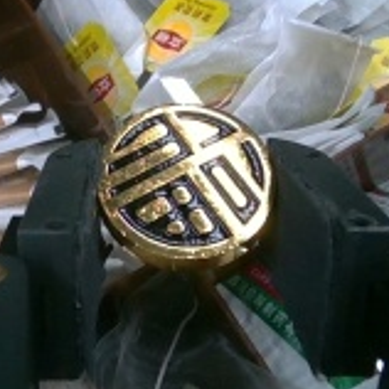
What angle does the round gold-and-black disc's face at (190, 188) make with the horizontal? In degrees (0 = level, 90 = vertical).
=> 3°
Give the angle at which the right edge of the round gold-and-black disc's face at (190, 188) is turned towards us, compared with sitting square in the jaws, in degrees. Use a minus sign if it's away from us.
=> 6
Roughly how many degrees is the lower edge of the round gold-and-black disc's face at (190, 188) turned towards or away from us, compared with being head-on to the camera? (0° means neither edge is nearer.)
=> 27° towards us
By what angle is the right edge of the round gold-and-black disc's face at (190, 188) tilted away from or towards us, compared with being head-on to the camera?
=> 0°
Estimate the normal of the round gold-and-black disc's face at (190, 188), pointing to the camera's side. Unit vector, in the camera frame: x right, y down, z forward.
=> (0.00, -0.44, -0.90)
